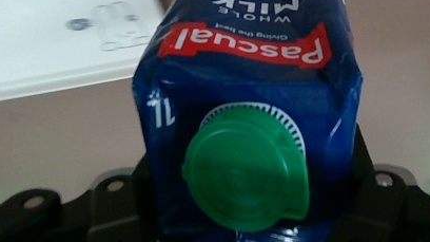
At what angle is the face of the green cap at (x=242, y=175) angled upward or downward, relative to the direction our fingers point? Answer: Down by 7°
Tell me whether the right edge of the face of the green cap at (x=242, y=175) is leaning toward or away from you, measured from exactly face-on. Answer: Toward
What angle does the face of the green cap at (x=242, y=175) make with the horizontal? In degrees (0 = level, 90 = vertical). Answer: 17°
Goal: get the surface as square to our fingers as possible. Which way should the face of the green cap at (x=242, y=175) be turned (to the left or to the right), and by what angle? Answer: Turn it right by 5°
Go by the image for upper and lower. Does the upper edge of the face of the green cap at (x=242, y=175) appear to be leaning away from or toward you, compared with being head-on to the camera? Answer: Toward
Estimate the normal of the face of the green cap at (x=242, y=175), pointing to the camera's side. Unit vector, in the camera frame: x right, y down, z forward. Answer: [-0.22, 0.51, -0.83]
